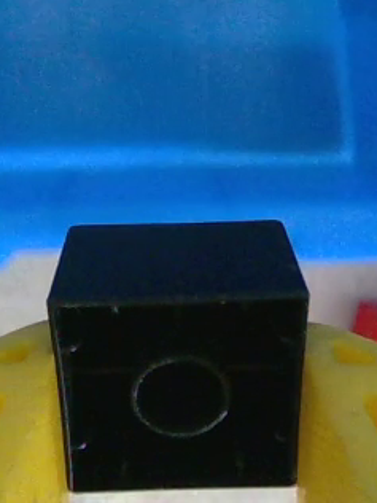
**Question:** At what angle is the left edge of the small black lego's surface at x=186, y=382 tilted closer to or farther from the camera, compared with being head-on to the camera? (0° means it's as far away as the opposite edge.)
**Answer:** 2° closer

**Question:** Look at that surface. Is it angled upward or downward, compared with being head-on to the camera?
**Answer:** down

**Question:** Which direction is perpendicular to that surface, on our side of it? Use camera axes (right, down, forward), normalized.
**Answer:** x=0.03, y=0.45, z=-0.89

